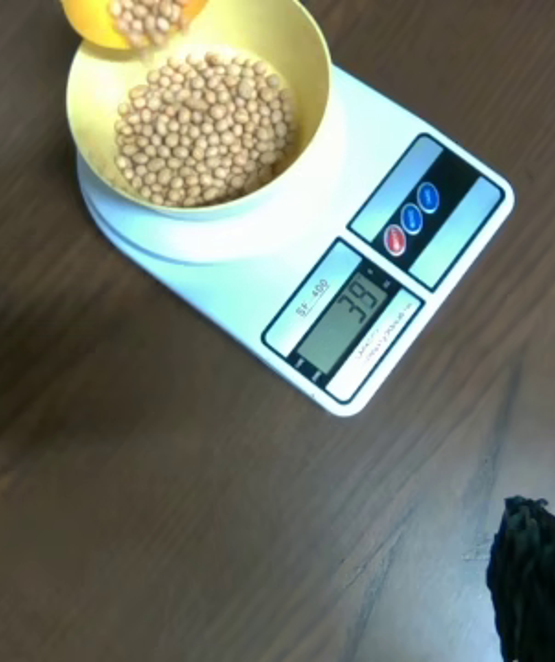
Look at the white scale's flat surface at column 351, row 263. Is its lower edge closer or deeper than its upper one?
Closer.
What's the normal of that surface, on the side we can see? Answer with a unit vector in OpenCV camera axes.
(0.05, -0.15, -0.99)
